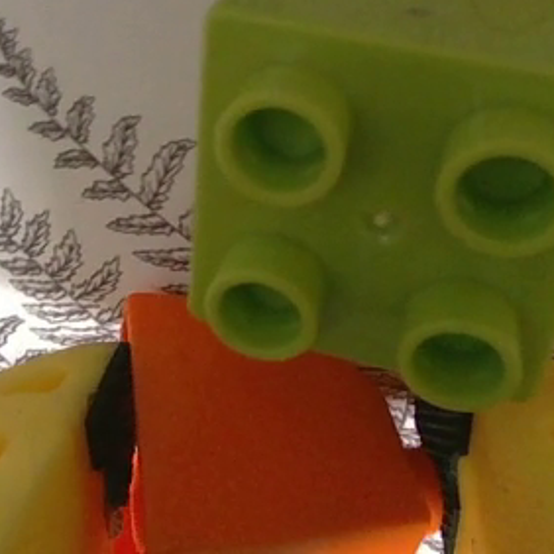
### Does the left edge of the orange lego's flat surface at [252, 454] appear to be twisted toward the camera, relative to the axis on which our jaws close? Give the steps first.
Normal (right, down, forward): x=0.21, y=-0.58, z=-0.79
Line between the fingertips: x=1.00, y=-0.02, z=0.00
Result: Yep.

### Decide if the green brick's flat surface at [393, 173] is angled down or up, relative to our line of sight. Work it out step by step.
Normal (right, down, forward): x=-0.22, y=0.58, z=-0.78
Result: Down.

